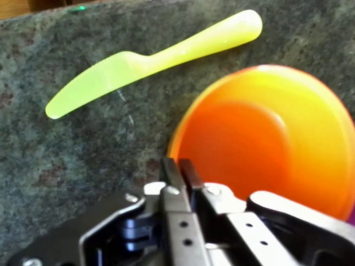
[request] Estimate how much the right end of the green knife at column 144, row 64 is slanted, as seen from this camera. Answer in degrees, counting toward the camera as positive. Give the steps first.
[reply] Ends: right column 261, row 20; left column 41, row 103
Axis, left to right (right, down, forward): (0.88, -0.36, 0.31)
Result: -19
